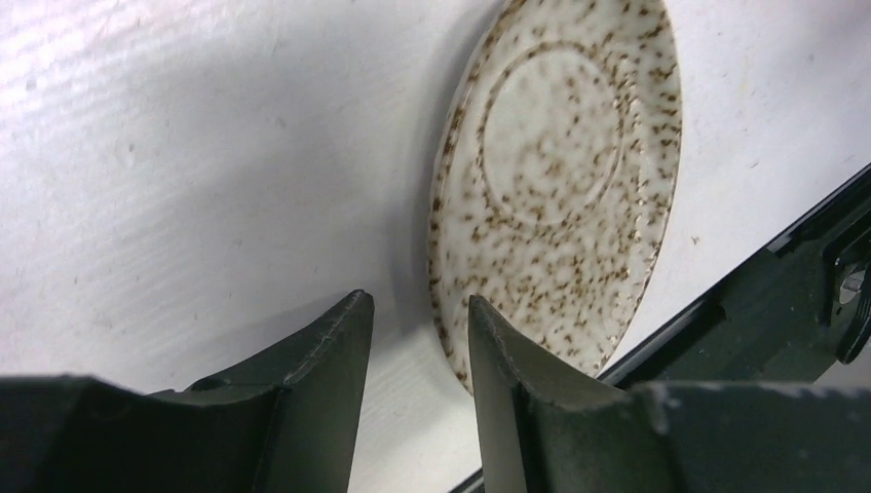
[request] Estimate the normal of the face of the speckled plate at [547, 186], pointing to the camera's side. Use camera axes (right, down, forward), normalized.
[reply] (0.43, 0.28, -0.86)
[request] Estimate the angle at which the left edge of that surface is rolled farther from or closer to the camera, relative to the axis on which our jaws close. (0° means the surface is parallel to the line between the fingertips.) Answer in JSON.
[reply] {"direction": "closer", "degrees": 26}
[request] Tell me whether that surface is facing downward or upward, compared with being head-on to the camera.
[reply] Down.
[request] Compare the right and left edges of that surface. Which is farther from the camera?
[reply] Right.
